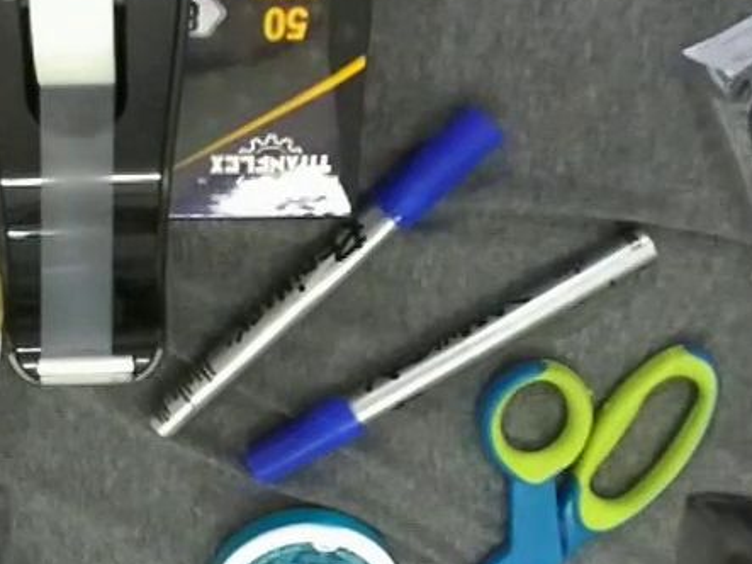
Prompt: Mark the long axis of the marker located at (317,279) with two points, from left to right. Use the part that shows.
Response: (155,430) and (489,117)

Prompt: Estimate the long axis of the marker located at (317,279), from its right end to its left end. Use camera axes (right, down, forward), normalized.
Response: [-0.72, 0.67, 0.17]

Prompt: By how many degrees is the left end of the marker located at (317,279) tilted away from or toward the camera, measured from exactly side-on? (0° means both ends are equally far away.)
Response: away by 12 deg

